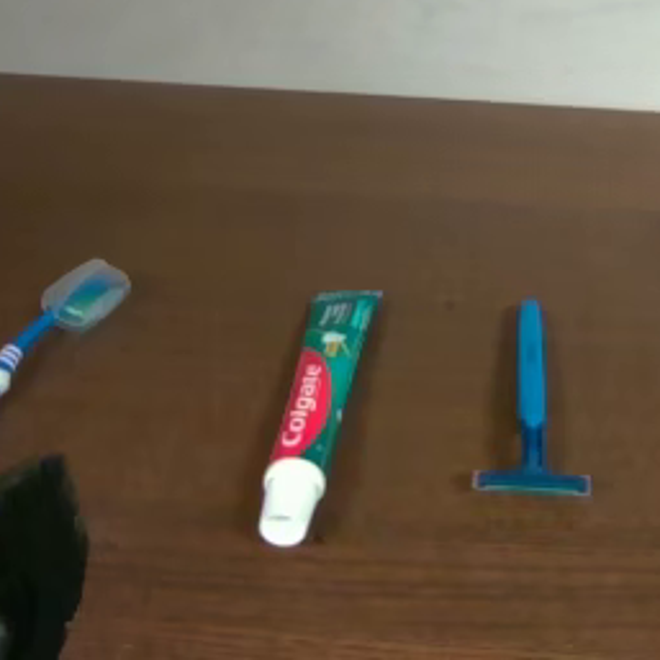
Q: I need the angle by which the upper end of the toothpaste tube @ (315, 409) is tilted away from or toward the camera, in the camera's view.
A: away from the camera by 49°
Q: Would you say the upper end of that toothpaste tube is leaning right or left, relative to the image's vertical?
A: right
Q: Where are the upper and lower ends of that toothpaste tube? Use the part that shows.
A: (351, 285) and (275, 544)
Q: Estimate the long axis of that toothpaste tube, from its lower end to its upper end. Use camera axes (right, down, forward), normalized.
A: (0.17, -0.58, 0.79)
